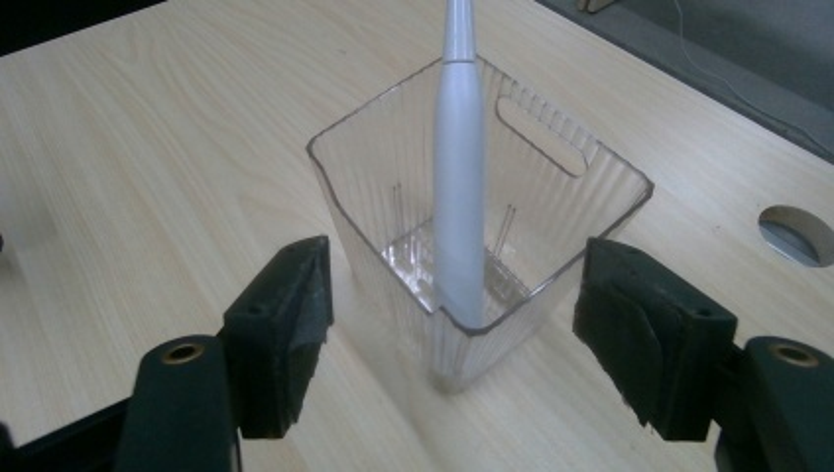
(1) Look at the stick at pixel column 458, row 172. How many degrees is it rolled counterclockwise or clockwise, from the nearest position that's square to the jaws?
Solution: Counterclockwise by 1°
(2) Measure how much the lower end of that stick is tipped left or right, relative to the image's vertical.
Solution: 0°
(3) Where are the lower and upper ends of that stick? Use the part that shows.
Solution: column 459, row 327 and column 458, row 0
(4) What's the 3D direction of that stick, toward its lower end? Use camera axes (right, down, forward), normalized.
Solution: [0.02, 0.99, 0.15]
